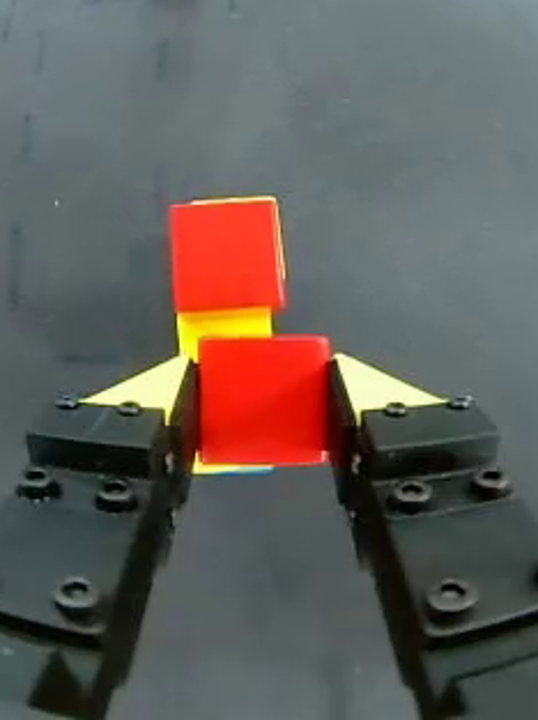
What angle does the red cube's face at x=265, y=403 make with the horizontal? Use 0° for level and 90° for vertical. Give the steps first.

Normal (right, down, forward): [0.00, 0.12, -0.99]
Up: [0.07, -0.01, -1.00]
Result: 8 deg

